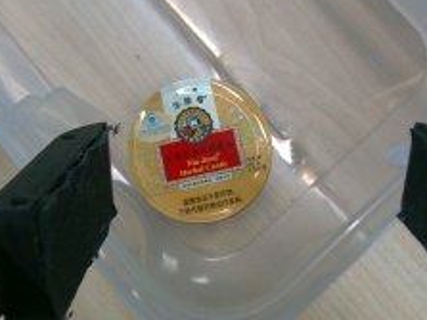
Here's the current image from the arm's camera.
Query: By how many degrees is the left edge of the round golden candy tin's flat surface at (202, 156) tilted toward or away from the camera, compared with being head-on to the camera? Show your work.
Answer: Normal (right, down, forward): x=-0.04, y=-0.04, z=-1.00
Result: 4° away
